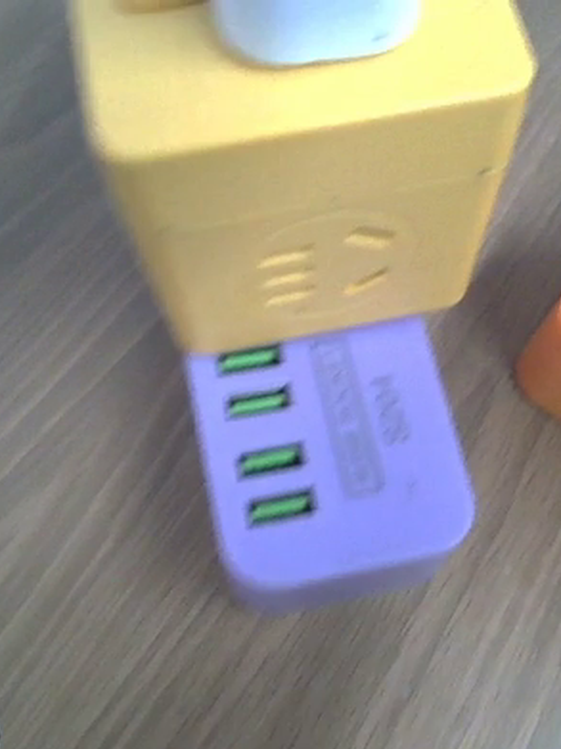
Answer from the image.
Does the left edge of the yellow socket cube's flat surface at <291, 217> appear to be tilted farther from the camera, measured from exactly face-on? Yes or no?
no
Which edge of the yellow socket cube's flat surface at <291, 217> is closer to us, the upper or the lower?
upper
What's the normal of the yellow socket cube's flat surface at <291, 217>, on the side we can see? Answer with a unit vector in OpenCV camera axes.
x=0.19, y=0.88, z=-0.43
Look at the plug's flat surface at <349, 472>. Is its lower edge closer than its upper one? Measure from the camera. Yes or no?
yes
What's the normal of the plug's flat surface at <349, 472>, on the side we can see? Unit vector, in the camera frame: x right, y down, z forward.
x=0.01, y=-0.41, z=-0.91
